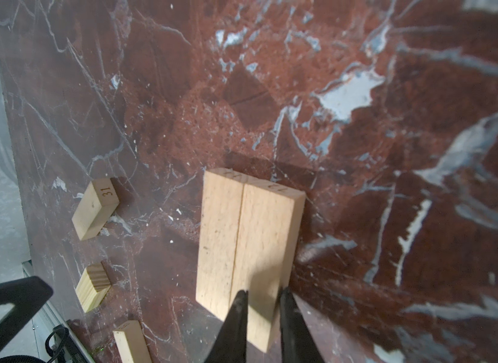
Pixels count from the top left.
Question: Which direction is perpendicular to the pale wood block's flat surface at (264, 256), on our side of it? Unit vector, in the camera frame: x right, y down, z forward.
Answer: x=-0.52, y=0.14, z=-0.84

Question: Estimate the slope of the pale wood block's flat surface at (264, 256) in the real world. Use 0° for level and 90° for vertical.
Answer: 3°.

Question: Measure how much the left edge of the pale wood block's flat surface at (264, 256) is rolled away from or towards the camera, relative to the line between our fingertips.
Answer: 29° away.

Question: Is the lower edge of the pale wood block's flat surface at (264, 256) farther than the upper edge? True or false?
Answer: True.

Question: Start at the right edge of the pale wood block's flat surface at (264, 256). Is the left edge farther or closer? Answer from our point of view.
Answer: Farther.

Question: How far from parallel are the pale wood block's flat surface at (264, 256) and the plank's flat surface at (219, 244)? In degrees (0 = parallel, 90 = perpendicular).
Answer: 3°.

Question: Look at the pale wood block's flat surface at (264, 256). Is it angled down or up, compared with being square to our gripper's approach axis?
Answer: Up.

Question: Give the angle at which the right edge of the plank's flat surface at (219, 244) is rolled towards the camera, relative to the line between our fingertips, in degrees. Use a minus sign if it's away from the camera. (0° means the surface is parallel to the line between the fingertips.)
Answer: 31

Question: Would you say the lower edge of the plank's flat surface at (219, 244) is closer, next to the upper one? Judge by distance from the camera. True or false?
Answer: False.

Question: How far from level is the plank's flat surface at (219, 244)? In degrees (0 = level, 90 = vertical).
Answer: 1°.

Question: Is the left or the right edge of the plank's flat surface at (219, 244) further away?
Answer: Left.

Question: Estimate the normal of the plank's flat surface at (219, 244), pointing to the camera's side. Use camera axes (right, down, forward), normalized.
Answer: x=-0.56, y=0.13, z=-0.82

